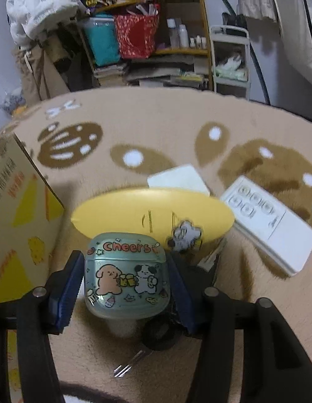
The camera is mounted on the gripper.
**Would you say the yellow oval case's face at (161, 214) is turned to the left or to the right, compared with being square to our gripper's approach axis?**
left

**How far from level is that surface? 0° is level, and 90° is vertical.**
39°

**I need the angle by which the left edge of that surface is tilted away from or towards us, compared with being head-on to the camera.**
1° towards

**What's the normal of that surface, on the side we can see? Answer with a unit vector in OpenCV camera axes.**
(-0.01, 0.07, -1.00)

